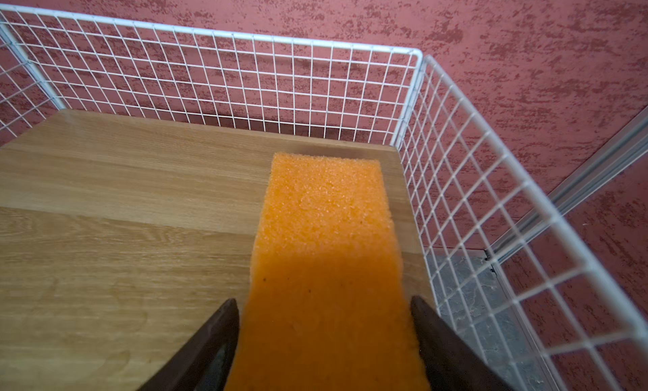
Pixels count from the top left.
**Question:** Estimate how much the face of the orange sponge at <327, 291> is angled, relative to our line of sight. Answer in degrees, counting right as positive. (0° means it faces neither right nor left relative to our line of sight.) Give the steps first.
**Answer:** Normal (right, down, forward): [0.07, -0.69, -0.72]
Result: 5

